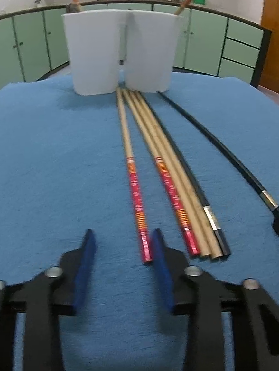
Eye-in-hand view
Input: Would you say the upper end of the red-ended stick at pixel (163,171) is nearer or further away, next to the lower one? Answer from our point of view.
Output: Further away
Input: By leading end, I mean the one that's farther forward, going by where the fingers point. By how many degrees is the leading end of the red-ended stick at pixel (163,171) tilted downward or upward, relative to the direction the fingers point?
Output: Up by 35 degrees
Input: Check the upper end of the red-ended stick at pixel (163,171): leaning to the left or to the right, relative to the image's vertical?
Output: Left
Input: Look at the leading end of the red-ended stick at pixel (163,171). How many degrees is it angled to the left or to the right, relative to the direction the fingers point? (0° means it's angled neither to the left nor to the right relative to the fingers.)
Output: Left by 13 degrees
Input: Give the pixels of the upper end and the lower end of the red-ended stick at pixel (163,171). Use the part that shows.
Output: (124,89) and (196,255)
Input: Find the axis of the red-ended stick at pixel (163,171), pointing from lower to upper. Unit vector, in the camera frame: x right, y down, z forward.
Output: [-0.24, -0.77, 0.59]
